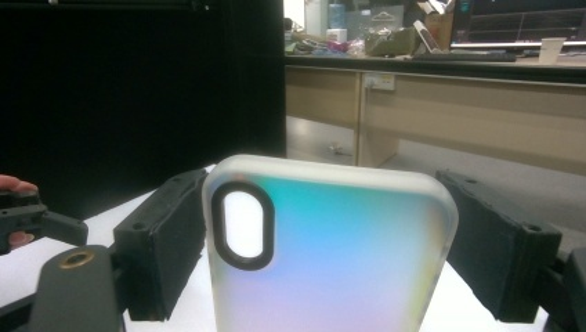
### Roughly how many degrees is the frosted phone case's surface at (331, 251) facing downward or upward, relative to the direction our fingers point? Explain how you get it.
Normal (right, down, forward): [-0.09, 0.35, -0.93]
Fingers: [0.00, -0.31, 0.95]
Result: 3 degrees downward

